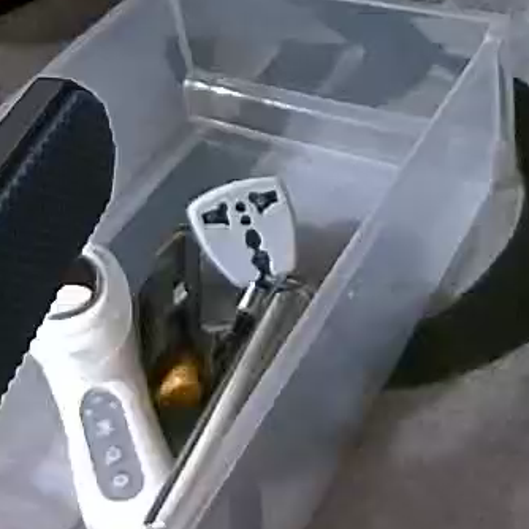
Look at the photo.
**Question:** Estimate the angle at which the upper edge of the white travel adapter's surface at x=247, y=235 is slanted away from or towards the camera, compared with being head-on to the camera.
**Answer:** towards the camera by 1 degree

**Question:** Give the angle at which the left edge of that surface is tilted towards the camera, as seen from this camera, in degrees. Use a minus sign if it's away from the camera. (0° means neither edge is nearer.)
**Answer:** 6

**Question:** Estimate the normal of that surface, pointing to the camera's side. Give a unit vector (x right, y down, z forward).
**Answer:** x=0.12, y=0.05, z=-0.99

